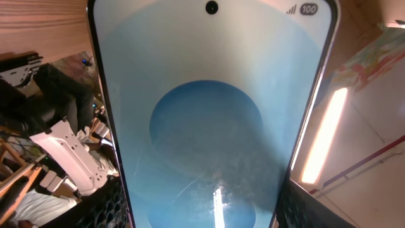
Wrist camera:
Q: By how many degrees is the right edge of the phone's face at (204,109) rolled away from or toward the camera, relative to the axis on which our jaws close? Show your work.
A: Normal (right, down, forward): (-0.03, 0.43, -0.90)
Line between the fingertips: (1.00, 0.01, 0.00)
Result: 1° toward
